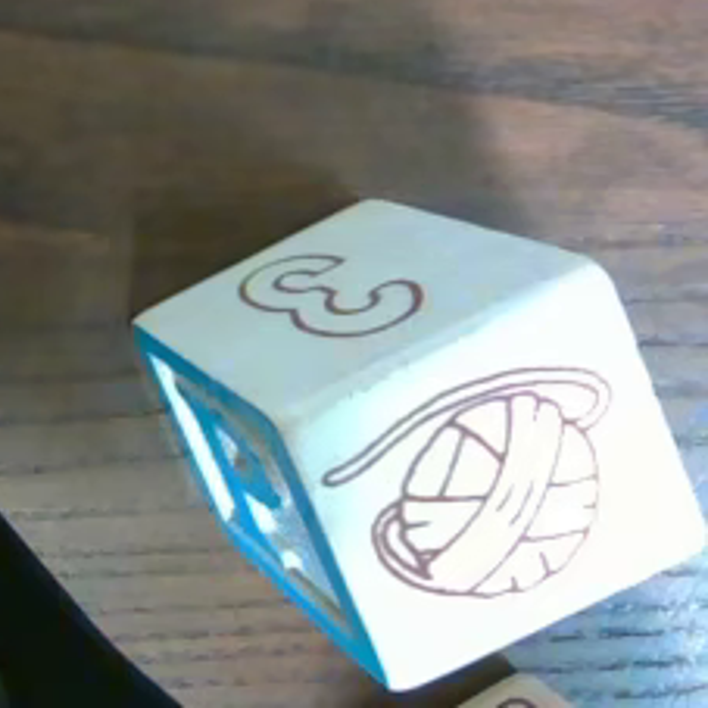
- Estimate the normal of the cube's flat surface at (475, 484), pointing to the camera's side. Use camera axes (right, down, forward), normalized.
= (0.54, 0.30, -0.79)
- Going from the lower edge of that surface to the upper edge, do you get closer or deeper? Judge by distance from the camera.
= Closer
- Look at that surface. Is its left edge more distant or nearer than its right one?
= Nearer
